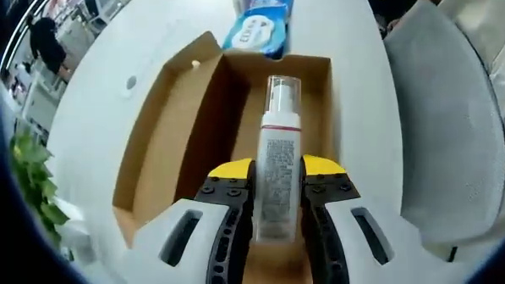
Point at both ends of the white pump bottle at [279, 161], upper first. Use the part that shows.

[283, 75] and [274, 244]

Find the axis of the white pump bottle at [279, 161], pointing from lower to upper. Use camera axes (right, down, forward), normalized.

x=0.12, y=-0.96, z=0.26

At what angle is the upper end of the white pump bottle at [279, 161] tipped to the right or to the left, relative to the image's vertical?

3° right

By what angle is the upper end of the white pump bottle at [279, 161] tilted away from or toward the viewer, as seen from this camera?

12° away

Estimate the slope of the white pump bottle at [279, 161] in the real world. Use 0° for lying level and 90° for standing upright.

1°

